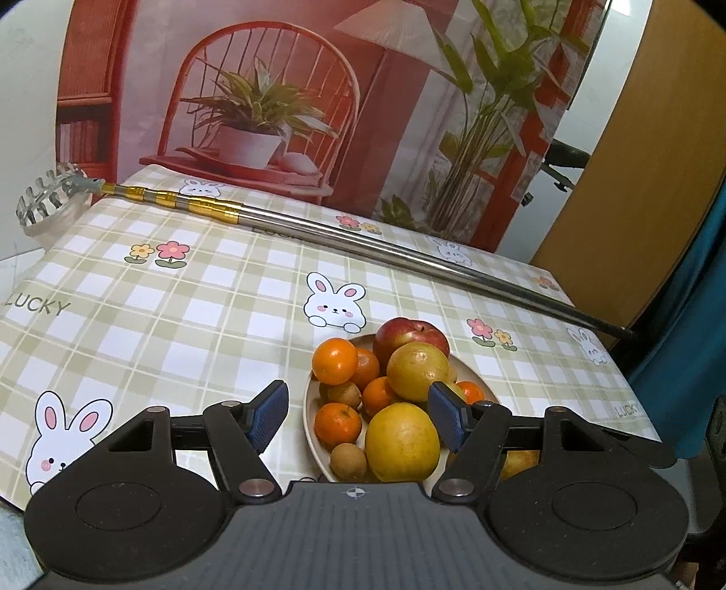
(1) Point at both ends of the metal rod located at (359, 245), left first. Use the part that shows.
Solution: (77, 182) and (633, 339)
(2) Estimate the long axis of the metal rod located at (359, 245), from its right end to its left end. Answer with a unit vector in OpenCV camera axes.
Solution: x=-0.95, y=-0.24, z=-0.21
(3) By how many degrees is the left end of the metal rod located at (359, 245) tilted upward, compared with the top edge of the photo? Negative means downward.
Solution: 16
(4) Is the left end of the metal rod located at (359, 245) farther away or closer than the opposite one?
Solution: closer
